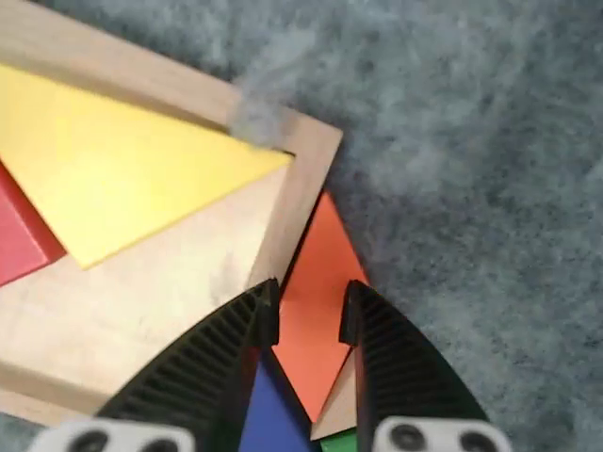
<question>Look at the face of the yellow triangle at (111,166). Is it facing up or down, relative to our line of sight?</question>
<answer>Down.</answer>
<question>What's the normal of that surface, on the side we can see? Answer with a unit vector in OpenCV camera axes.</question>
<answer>x=0.01, y=0.28, z=-0.96</answer>
